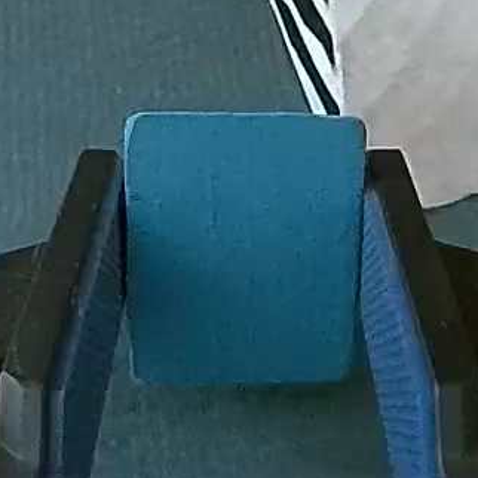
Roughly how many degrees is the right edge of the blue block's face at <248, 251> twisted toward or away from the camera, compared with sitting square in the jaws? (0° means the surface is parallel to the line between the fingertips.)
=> 3 degrees away.
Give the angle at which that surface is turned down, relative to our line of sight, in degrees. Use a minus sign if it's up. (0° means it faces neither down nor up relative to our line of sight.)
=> 24
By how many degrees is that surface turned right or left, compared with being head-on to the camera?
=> 4 degrees right.
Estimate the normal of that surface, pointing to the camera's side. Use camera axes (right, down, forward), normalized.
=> x=0.05, y=0.39, z=-0.92
